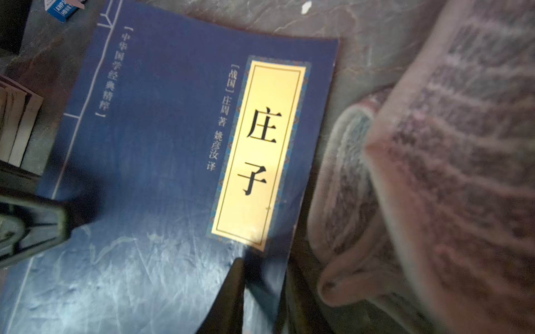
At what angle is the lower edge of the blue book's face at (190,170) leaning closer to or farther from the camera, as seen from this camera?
closer by 3°

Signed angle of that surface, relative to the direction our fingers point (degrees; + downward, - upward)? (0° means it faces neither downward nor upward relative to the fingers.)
-30

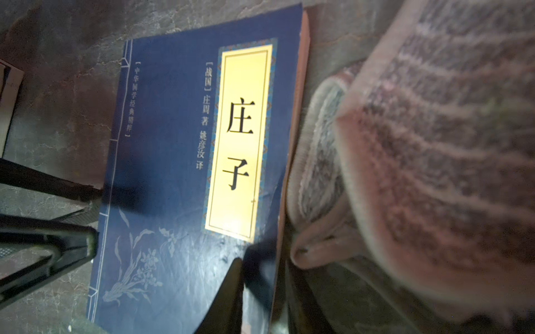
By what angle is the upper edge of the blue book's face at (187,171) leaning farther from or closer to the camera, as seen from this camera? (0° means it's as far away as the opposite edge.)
farther by 1°

